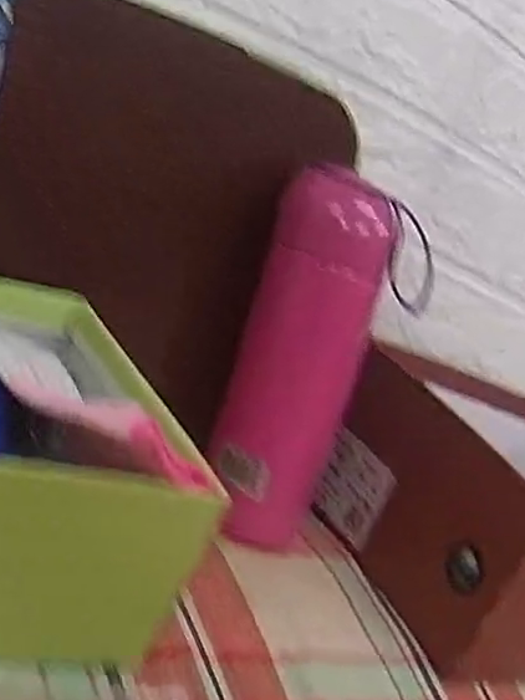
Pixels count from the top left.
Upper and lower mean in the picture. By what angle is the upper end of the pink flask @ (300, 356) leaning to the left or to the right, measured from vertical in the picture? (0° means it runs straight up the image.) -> To the right by 15 degrees.
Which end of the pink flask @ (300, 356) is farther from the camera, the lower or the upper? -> The lower end.
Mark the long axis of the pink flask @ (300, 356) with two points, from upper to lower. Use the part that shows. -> (341, 167) and (243, 542)
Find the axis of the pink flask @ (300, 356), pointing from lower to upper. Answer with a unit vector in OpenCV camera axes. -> [0.28, -0.94, -0.20]
